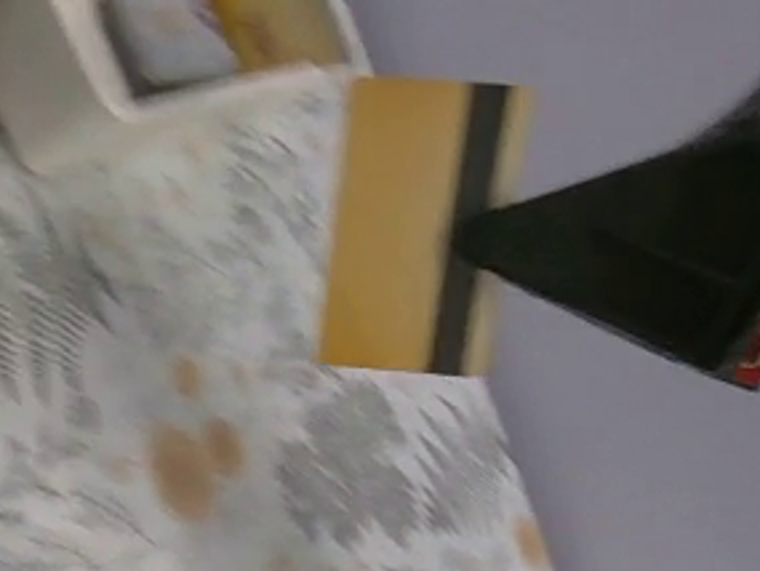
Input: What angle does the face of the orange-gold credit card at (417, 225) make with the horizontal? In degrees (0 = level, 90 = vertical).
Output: 60°
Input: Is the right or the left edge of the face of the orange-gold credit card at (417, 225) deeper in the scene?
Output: right
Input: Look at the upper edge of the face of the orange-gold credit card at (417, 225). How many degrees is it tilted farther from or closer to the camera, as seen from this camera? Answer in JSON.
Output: {"direction": "closer", "degrees": 2}
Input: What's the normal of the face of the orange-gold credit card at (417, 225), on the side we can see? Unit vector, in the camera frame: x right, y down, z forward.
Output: [0.15, 0.08, -0.99]
